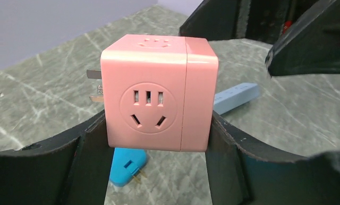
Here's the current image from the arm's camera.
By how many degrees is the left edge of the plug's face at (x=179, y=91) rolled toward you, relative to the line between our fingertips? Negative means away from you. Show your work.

Normal (right, down, forward): (-0.04, 0.42, -0.91)
Line between the fingertips: (1.00, 0.01, 0.00)
Result: -2

